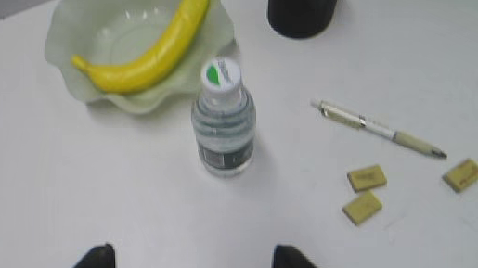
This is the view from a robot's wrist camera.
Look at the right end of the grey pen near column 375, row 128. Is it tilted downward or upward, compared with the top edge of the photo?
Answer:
down
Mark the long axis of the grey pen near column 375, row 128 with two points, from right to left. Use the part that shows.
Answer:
column 446, row 156 and column 311, row 103
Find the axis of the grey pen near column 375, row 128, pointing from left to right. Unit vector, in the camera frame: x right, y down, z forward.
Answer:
(0.89, 0.40, -0.23)
